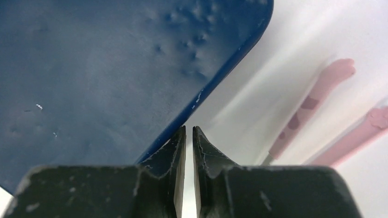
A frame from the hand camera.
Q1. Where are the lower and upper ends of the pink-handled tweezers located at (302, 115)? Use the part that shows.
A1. (264, 165) and (347, 57)

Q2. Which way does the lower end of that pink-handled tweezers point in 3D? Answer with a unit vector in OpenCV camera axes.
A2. (-0.45, 0.83, 0.33)

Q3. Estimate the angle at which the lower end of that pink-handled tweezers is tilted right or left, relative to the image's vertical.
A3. left by 37°

